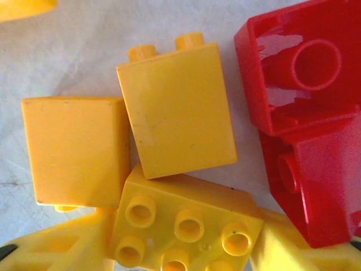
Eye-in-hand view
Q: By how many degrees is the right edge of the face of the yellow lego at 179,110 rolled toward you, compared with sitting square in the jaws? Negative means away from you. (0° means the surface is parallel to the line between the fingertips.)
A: 3
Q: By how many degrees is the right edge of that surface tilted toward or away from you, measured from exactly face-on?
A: Toward by 3°
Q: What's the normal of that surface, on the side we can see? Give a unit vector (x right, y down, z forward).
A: [-0.05, 0.21, -0.98]
